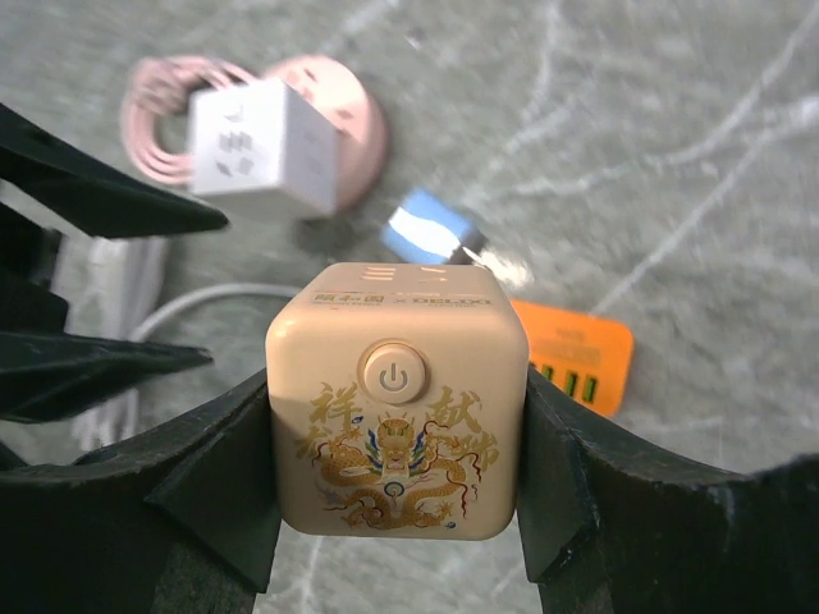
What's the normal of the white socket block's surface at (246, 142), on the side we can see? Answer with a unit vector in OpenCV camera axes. [-0.32, -0.08, -0.94]
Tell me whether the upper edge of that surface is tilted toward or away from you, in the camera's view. Away
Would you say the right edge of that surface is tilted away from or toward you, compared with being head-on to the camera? Toward
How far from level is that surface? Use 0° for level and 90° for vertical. 1 deg
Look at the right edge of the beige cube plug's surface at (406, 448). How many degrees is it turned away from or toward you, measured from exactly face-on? 2 deg toward
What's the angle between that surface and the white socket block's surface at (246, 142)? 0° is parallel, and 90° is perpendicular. 25 deg
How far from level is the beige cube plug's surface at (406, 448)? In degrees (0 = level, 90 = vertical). 26 deg
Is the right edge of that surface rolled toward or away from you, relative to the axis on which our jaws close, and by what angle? 0 deg
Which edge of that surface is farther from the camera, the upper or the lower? Lower
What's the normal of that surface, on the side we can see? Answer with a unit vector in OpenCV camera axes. [-0.03, 0.24, -0.97]
